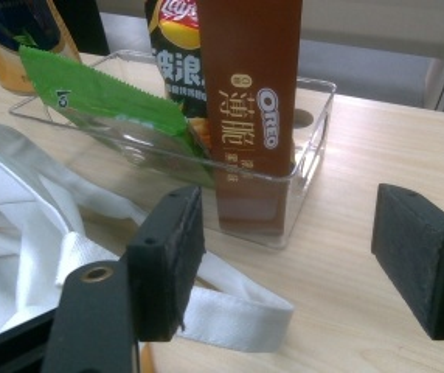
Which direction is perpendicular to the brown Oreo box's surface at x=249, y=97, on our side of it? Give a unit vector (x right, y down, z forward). [-0.25, 0.65, -0.72]
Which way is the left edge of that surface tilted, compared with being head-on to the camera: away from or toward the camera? away
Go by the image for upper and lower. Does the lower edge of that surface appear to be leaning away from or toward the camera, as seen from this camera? away
